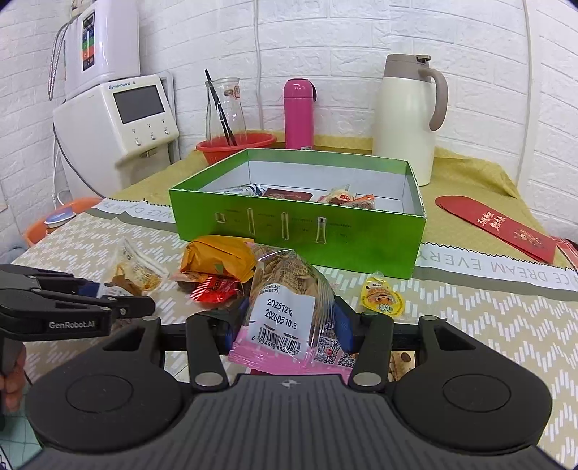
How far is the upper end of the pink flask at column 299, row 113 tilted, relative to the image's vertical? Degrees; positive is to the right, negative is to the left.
4
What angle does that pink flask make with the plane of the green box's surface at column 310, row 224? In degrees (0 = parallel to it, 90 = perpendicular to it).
5 deg
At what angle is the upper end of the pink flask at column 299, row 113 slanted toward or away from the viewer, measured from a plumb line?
3 deg away from the viewer
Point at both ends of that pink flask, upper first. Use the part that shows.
column 302, row 78 and column 297, row 149
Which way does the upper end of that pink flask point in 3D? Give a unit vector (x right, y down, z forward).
(0.06, -0.88, -0.47)
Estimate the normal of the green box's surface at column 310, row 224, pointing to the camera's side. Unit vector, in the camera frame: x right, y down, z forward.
(-0.33, 0.50, -0.80)
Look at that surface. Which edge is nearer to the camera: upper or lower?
the upper edge
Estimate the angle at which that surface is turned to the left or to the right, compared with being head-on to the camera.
17 deg to the left
